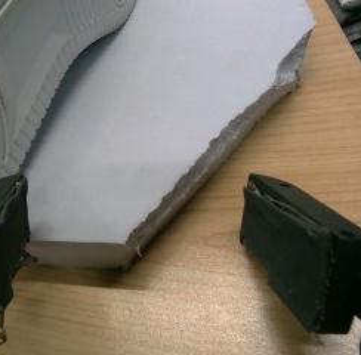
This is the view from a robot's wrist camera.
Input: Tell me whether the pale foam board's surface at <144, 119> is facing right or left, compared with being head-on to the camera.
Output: left
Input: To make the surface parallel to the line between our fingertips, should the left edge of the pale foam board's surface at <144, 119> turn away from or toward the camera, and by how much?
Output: turn it 17 deg toward the camera
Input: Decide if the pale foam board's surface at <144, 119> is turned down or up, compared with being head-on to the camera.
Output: up
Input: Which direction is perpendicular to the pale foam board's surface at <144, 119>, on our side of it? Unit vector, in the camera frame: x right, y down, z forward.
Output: [-0.12, -0.62, -0.77]
